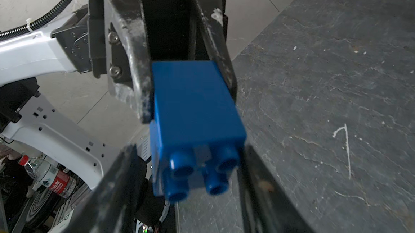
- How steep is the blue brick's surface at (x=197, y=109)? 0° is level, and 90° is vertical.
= 48°
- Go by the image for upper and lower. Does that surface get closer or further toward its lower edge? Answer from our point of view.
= closer
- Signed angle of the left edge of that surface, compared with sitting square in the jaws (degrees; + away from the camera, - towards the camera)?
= -3
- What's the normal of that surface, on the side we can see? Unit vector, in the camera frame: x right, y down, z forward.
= x=0.09, y=-0.64, z=-0.76
